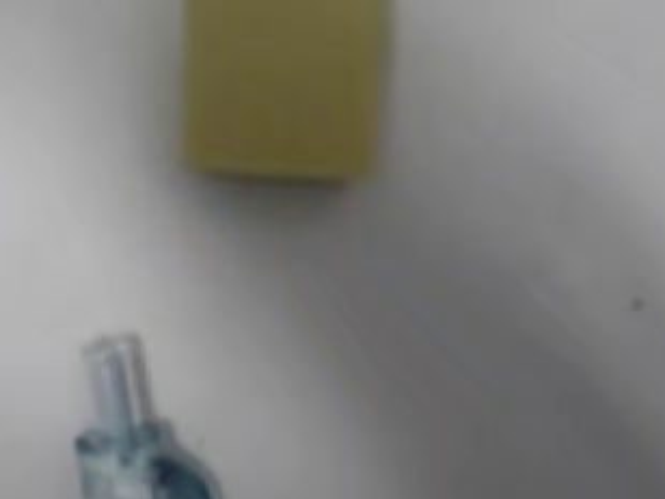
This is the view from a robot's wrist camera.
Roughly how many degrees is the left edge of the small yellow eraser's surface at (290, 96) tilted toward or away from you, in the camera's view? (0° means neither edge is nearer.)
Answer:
1 degree toward
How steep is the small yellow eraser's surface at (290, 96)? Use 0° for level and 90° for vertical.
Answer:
3 degrees
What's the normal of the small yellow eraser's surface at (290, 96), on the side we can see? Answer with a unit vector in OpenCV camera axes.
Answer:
(0.05, 0.08, -0.99)
